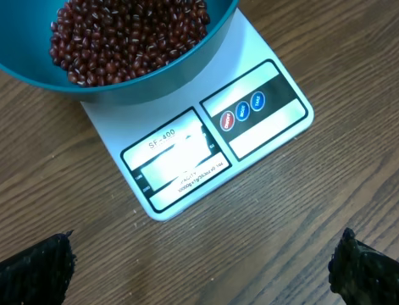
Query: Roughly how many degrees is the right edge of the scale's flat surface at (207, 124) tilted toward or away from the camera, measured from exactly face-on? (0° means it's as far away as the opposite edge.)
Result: 1 deg toward the camera
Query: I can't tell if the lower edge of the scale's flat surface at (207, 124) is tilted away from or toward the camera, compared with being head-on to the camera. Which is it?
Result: toward the camera
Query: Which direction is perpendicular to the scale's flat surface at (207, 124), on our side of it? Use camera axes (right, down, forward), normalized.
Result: x=-0.04, y=-0.13, z=-0.99
